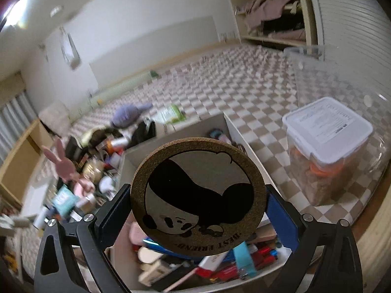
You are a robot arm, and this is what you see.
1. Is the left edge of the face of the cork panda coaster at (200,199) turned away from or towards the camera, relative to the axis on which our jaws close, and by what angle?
0 degrees.
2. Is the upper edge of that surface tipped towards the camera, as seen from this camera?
Yes.
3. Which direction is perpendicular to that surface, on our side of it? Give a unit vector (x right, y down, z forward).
(-0.02, 0.07, -1.00)
